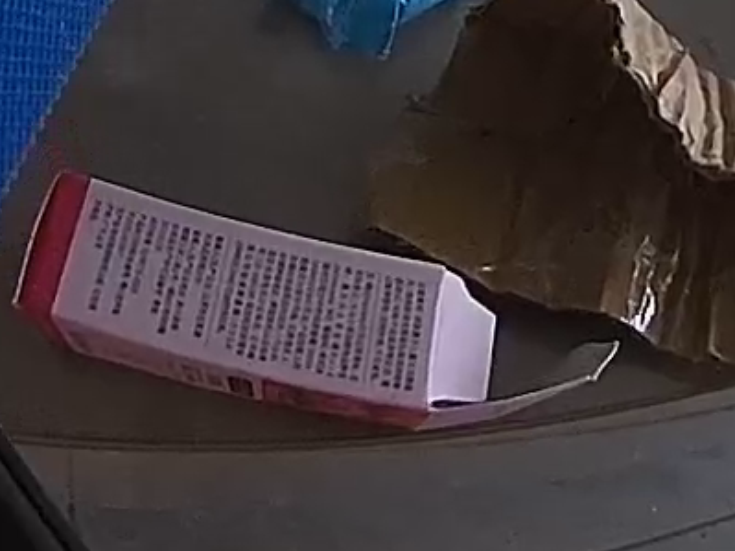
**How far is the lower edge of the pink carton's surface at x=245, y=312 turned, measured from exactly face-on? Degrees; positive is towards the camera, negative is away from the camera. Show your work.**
Normal (right, down, forward): [0.10, -0.30, -0.95]
Result: 15

